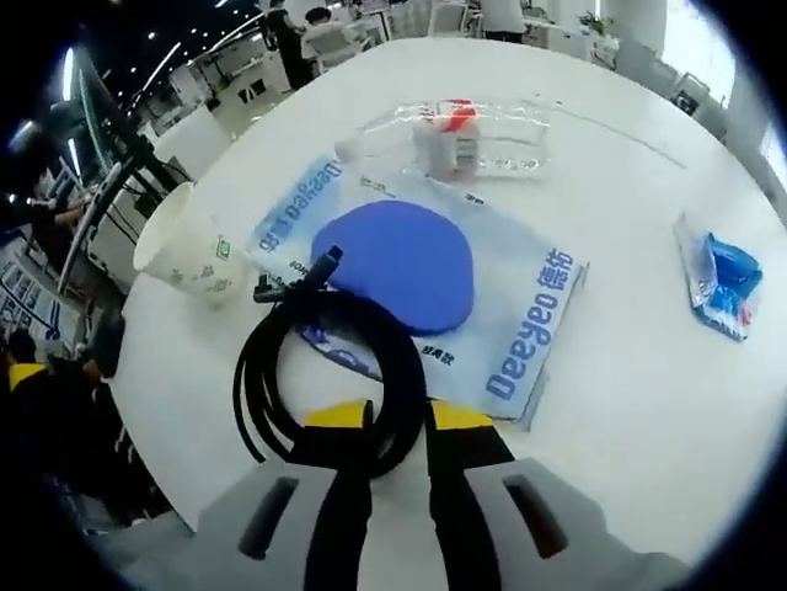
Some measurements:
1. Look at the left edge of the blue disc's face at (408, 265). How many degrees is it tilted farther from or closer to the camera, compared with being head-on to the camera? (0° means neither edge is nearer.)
8 deg farther
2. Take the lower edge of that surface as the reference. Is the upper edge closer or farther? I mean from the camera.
farther
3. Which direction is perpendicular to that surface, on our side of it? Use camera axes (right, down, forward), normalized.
[-0.17, -0.38, -0.91]
